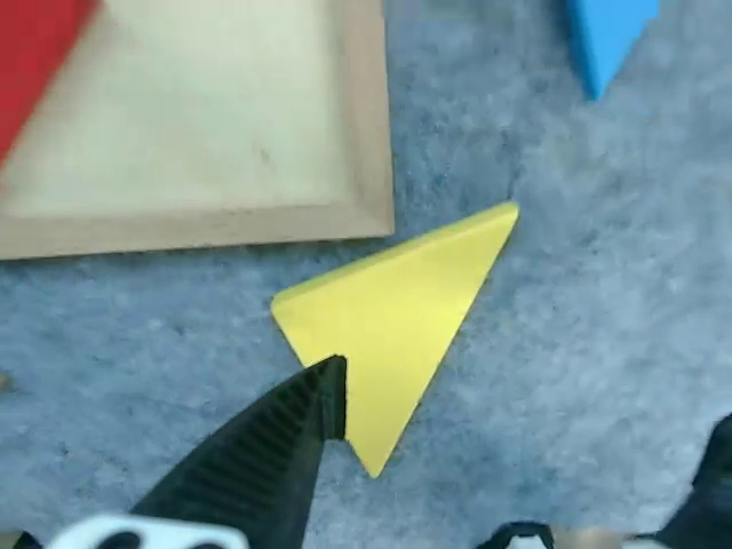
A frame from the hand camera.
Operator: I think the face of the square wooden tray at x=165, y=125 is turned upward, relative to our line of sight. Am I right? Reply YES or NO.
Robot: NO
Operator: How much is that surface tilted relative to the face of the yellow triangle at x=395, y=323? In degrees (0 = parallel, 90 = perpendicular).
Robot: 1 degree
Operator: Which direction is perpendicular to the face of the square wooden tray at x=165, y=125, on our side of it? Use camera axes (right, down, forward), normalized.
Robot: [-0.03, 0.38, -0.92]
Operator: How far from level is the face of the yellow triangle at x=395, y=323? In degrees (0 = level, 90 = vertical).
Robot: 2 degrees
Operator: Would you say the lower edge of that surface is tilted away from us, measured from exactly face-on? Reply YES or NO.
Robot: YES
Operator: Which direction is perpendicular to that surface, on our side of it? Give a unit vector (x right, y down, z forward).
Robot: [-0.02, 0.40, -0.92]
